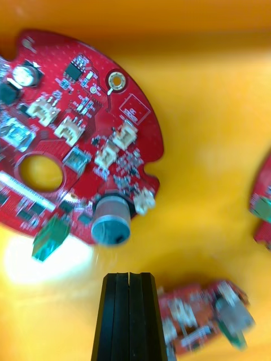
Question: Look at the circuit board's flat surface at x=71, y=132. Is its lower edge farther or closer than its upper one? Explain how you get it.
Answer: Normal (right, down, forward): x=0.11, y=0.49, z=-0.87
Result: Farther

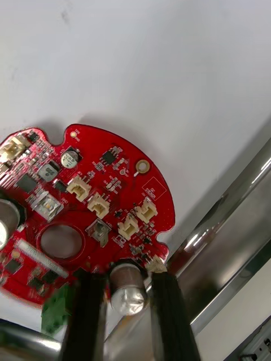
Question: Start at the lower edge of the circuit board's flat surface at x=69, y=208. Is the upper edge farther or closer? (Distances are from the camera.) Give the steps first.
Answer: Normal (right, down, forward): x=0.16, y=0.39, z=-0.91
Result: Closer

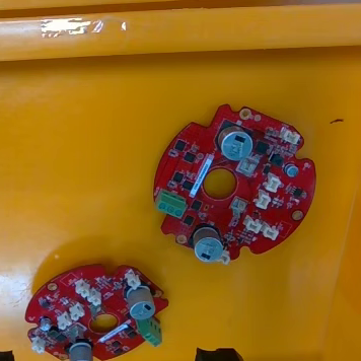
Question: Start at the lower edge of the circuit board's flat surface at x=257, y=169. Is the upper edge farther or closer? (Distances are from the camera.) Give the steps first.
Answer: Normal (right, down, forward): x=0.04, y=0.32, z=-0.95
Result: Closer

